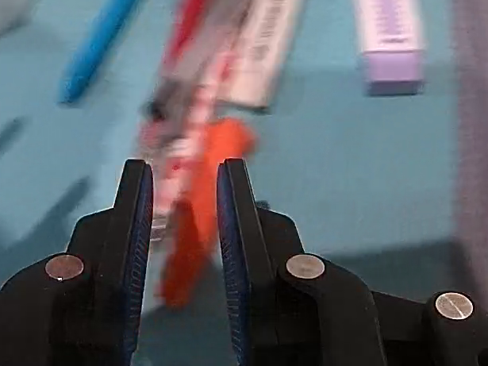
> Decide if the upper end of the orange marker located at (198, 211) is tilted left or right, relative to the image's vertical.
Right.
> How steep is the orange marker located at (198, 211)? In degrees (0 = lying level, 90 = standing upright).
6°.
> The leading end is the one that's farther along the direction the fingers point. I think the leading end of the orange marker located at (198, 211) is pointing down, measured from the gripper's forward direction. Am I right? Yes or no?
No.
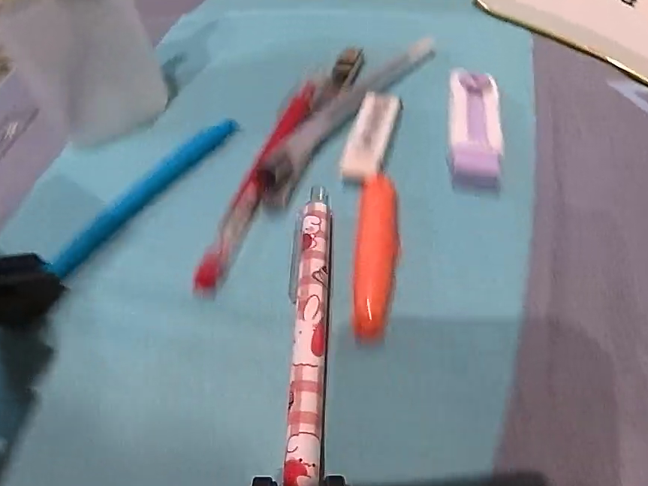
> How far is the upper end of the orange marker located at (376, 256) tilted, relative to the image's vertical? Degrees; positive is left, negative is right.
-5
